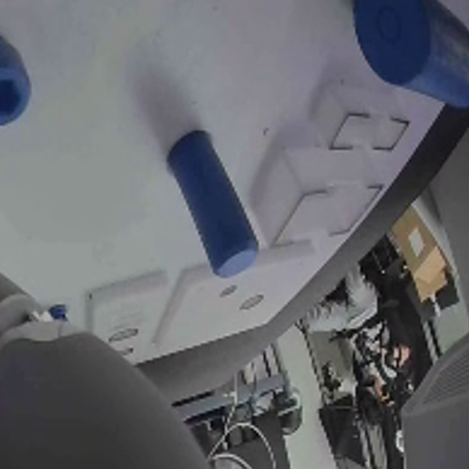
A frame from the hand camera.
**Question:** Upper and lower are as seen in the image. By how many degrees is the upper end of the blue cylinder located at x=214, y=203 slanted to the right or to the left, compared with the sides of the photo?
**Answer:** 24 deg to the left

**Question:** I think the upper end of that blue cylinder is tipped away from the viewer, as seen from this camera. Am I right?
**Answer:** yes

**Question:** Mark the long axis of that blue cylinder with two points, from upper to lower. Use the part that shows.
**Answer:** x=182, y=138 and x=242, y=271

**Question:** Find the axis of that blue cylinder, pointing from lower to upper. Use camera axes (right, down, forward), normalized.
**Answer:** x=-0.43, y=-0.83, z=0.35

